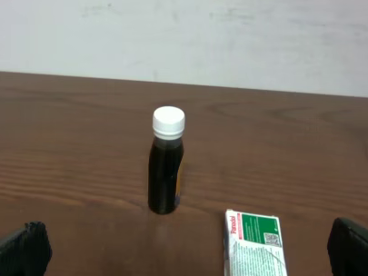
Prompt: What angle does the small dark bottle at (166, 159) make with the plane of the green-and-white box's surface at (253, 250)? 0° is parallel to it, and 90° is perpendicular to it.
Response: 85°

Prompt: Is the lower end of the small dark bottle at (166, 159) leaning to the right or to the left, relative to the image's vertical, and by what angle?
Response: To the left by 6°

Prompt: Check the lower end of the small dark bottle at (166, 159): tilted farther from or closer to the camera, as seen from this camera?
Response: Farther from the camera

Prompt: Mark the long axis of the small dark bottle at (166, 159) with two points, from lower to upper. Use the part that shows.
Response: (160, 213) and (171, 106)

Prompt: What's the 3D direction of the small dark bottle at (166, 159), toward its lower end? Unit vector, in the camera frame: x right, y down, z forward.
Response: [-0.12, 0.89, 0.45]

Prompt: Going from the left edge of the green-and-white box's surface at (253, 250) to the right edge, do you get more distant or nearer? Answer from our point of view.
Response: More distant

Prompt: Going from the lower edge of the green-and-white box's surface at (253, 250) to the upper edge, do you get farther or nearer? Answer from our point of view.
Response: Farther

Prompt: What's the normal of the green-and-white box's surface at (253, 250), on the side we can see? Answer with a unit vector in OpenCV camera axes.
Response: [0.10, -0.85, -0.52]

